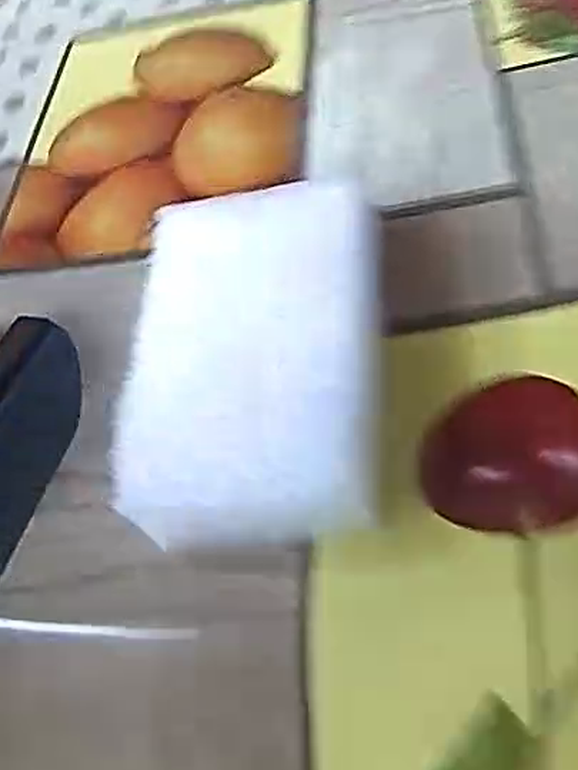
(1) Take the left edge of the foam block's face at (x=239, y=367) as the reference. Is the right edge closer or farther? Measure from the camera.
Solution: Closer.
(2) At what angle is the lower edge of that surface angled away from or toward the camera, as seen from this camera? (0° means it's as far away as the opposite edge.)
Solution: Toward the camera by 36°.
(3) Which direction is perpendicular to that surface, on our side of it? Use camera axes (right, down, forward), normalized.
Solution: (-0.27, -0.54, -0.79)
